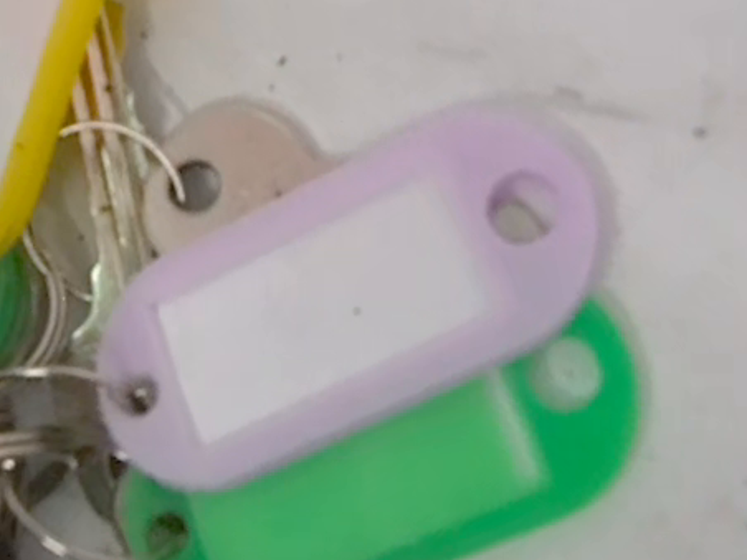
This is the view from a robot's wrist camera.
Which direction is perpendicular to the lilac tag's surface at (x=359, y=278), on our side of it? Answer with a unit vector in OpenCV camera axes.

x=-0.18, y=-0.32, z=-0.93

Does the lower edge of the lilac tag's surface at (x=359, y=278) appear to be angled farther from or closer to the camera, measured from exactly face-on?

closer

